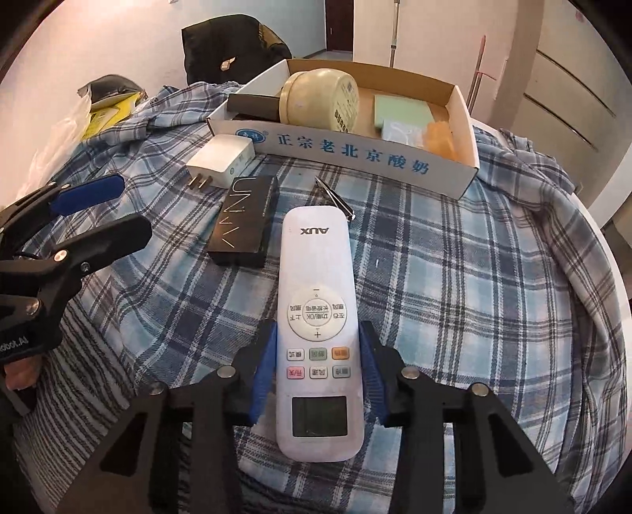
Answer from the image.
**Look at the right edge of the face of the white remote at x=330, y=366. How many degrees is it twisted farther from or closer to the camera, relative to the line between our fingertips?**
closer by 3°

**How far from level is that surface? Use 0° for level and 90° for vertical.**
1°

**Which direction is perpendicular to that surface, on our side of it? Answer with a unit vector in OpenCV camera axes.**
x=-0.04, y=-0.51, z=-0.86

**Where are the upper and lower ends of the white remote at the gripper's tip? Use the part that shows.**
x=314, y=206 and x=320, y=462

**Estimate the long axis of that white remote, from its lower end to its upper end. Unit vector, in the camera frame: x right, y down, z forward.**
x=-0.02, y=-0.86, z=0.51

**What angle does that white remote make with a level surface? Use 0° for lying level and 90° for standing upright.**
0°

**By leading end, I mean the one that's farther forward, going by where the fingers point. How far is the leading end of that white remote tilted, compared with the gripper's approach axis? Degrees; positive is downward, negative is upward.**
-46

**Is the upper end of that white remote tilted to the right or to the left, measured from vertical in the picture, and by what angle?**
left by 1°

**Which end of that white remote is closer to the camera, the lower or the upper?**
lower

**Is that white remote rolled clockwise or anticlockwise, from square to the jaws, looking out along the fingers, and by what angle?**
anticlockwise by 2°

